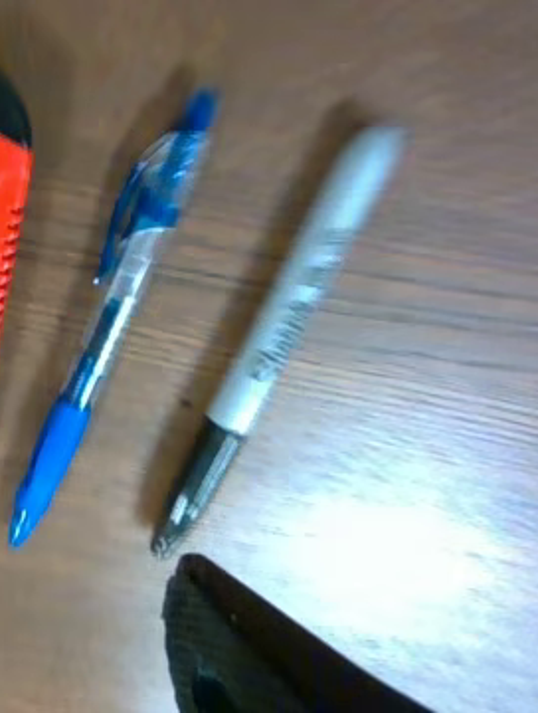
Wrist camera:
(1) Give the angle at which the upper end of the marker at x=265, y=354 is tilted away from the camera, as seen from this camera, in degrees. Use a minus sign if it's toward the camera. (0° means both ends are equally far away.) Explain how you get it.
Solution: Ends: upper x=386, y=124; lower x=156, y=555
Axis, lower to upper (right, down, forward): x=0.43, y=-0.88, z=-0.21
Result: -13
